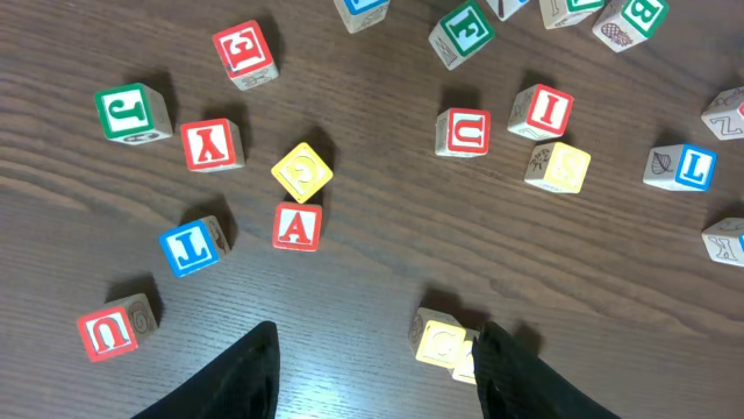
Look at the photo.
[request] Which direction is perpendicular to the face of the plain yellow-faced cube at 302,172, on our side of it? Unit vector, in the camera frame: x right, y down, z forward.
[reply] (0.11, 0.07, -0.99)
